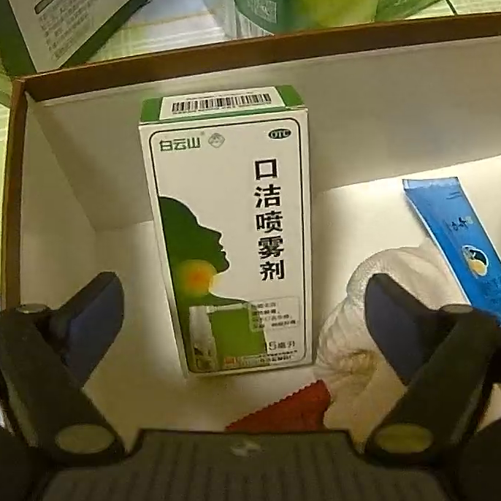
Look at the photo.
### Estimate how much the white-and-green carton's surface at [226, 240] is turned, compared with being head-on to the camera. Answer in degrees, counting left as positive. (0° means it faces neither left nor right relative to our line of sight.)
-4

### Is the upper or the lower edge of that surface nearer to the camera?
The upper edge.

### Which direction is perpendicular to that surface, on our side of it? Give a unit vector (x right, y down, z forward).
[0.10, 0.53, -0.84]

